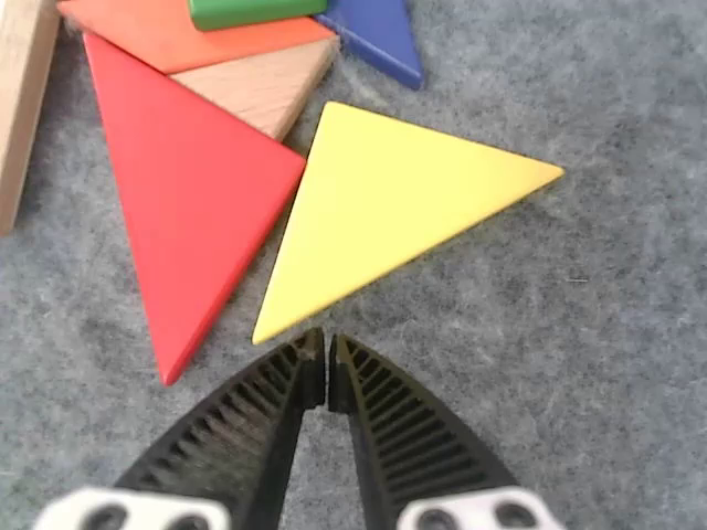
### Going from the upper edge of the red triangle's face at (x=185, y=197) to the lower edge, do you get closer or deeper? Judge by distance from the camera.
Closer.

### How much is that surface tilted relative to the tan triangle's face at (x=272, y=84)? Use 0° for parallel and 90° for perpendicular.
5 degrees.

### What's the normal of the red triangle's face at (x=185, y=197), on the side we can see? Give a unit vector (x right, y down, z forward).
[0.01, -0.07, -1.00]

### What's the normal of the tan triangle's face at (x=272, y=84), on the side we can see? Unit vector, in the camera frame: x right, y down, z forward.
[-0.07, -0.08, -0.99]

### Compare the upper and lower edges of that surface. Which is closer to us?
Lower.

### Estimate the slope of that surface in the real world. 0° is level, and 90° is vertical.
6 degrees.

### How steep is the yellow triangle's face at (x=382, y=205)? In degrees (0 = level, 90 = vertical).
2 degrees.

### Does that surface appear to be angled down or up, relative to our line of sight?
Up.

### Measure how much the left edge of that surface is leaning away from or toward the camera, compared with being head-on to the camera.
Toward by 6 degrees.

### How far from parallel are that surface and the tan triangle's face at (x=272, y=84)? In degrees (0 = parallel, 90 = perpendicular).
7 degrees.

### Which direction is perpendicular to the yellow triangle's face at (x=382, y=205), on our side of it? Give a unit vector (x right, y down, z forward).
[0.05, -0.10, -0.99]

